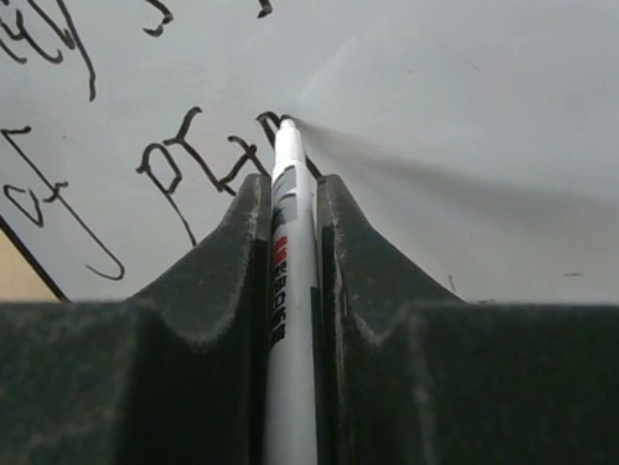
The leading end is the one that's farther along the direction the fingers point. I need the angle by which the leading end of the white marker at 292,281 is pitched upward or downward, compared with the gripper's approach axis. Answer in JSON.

{"direction": "down", "degrees": 26}

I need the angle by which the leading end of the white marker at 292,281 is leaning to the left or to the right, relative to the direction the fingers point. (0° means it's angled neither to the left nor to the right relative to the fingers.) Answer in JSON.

{"direction": "left", "degrees": 1}

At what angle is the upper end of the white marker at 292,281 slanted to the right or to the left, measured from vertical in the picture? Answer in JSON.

{"direction": "none", "degrees": 0}

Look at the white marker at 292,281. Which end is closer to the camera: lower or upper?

Lower.

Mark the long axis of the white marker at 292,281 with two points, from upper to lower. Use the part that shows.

291,118 and 294,464

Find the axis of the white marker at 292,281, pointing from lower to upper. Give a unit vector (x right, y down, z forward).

(-0.03, -0.51, 0.86)

